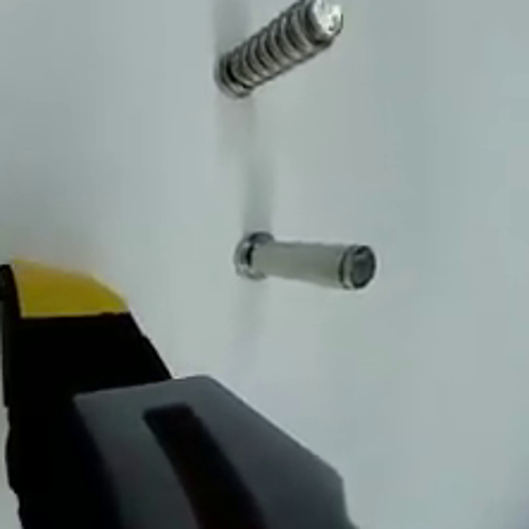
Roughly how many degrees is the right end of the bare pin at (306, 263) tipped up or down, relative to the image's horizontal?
Down by 6°.
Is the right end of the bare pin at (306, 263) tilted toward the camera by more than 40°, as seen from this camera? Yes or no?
Yes.
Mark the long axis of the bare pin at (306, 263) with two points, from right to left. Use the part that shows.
(376, 268) and (234, 254)
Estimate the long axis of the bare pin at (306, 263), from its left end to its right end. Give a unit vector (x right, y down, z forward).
x=0.52, y=0.10, z=-0.85
